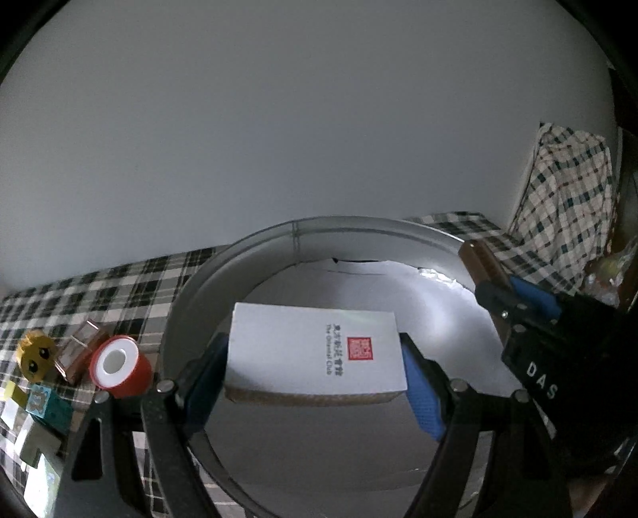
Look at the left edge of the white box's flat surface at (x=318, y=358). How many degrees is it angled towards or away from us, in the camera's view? 6 degrees towards us
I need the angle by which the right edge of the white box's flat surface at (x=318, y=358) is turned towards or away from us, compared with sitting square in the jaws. 4 degrees away from us
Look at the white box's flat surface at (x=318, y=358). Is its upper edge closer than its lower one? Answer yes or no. no
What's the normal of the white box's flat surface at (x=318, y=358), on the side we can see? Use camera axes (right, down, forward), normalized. (0.10, -0.66, -0.74)
